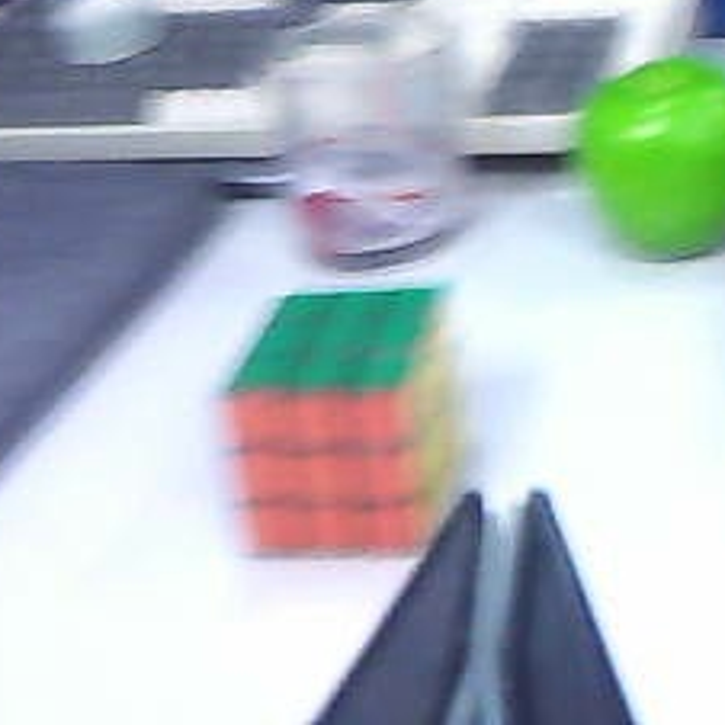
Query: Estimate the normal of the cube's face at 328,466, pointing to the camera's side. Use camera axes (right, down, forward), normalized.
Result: x=-0.23, y=0.55, z=-0.81
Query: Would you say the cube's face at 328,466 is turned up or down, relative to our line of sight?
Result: Down
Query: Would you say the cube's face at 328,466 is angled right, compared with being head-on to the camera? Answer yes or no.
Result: No
